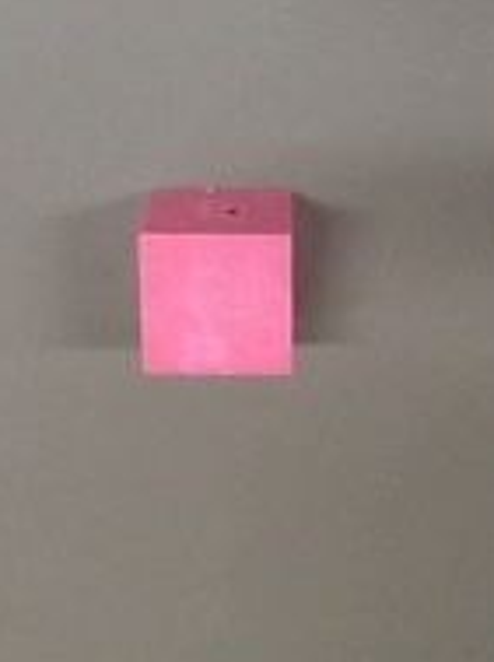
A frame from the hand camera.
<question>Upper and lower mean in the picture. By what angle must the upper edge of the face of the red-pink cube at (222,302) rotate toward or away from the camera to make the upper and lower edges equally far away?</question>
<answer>Turn it away from the camera by 19°.</answer>
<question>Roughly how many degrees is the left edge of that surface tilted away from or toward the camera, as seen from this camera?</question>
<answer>Away by 1°.</answer>
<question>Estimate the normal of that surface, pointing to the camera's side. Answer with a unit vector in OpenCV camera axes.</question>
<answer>x=0.00, y=0.34, z=-0.94</answer>
